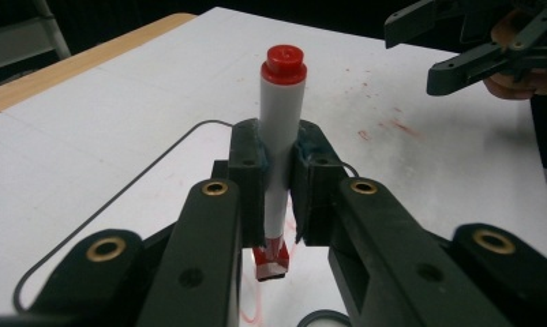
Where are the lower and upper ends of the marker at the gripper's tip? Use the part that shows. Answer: (273, 281) and (282, 45)
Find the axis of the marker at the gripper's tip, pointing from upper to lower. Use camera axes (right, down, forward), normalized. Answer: [-0.02, 0.76, 0.65]
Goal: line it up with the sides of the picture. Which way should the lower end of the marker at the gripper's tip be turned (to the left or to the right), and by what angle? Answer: Turn it 2° right
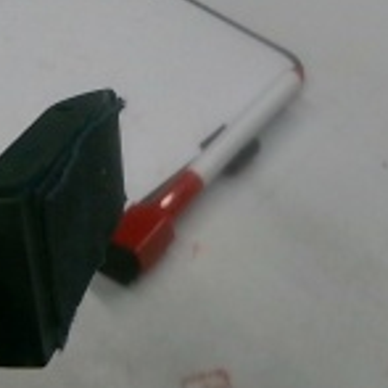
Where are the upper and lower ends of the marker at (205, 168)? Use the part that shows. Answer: (300, 71) and (102, 271)
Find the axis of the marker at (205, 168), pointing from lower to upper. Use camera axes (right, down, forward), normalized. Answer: [0.55, -0.57, 0.61]
